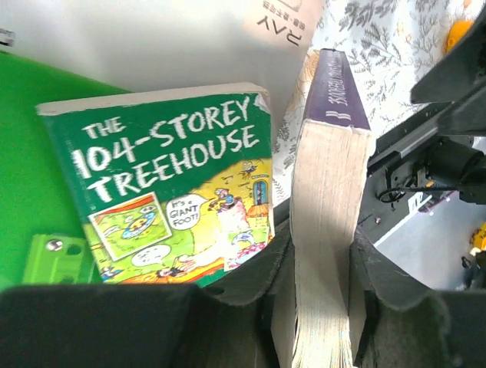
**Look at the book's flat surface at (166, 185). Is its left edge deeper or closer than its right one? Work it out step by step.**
Normal (right, down, forward): (0.43, 0.38, -0.82)
Result: closer

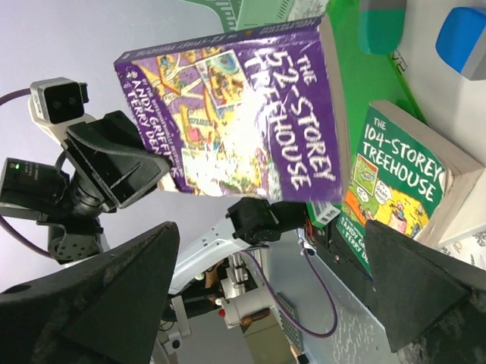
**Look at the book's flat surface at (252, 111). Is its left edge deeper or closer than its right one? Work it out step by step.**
Normal (right, down, forward): (-0.50, 0.51, -0.69)
Result: deeper

